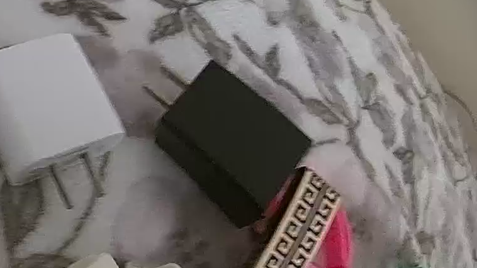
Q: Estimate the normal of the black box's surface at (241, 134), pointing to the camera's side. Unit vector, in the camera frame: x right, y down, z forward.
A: [0.30, -0.38, -0.88]
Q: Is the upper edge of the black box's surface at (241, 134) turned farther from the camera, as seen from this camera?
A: Yes.
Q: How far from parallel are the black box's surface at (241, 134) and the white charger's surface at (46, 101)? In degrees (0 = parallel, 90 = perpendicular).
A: 20°.
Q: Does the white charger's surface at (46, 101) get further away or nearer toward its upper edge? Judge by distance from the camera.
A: Further away.
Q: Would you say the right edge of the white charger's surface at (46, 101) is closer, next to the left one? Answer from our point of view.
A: No.
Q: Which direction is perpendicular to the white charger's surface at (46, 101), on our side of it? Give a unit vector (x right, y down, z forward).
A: [0.61, -0.34, -0.72]
